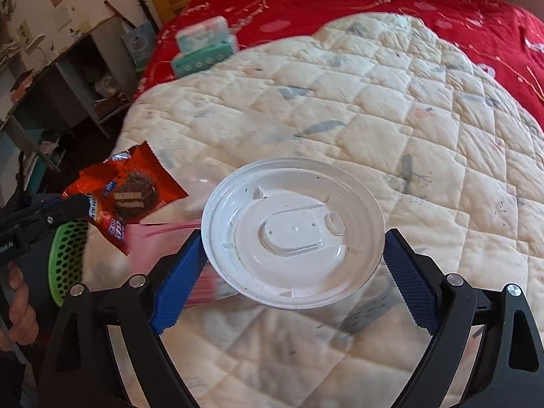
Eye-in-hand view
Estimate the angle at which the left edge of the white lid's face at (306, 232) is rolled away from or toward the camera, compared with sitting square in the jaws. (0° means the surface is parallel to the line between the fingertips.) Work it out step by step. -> Normal (right, down, forward): x=-0.01, y=-0.49, z=-0.87
Line between the fingertips: x=1.00, y=0.01, z=-0.09
Result: toward by 3 degrees
